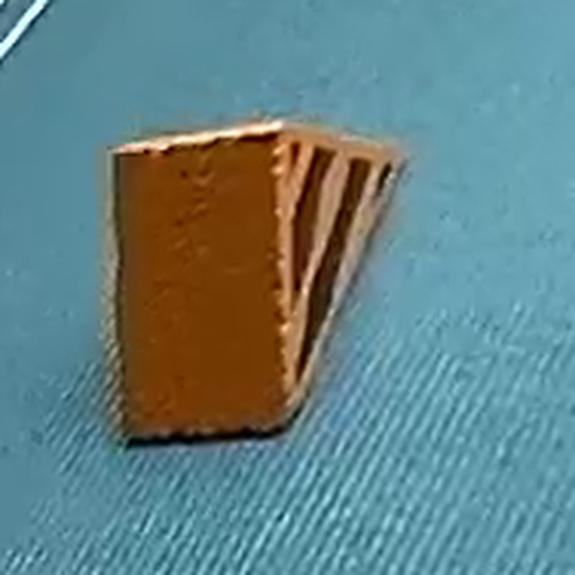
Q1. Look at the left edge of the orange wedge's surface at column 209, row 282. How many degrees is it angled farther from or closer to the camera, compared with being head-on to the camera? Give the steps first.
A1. Normal (right, down, forward): [-0.48, -0.03, -0.88]
Result: 31 degrees farther from the camera

